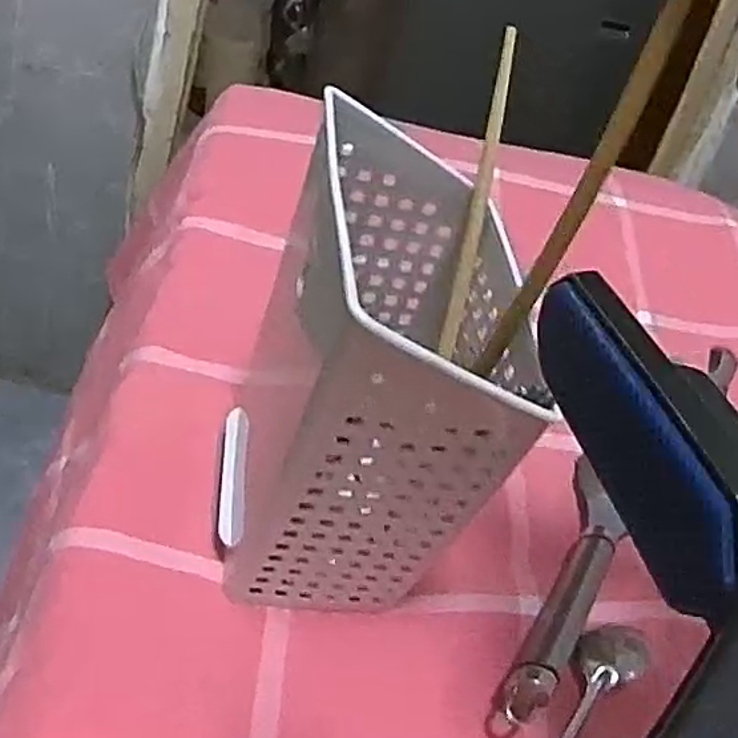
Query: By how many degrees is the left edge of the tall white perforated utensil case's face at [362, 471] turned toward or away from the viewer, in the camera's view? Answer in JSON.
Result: {"direction": "toward", "degrees": 8}
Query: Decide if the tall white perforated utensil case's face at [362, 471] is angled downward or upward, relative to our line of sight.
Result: Down.
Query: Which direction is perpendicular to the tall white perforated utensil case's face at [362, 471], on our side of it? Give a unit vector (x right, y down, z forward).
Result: (0.09, 0.75, -0.65)
